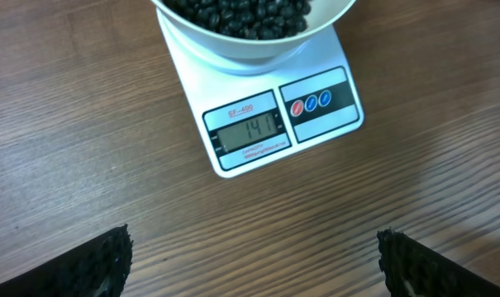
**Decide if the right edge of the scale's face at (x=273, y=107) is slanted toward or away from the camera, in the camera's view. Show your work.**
Normal (right, down, forward): [0.12, 0.02, -0.99]
Result: away

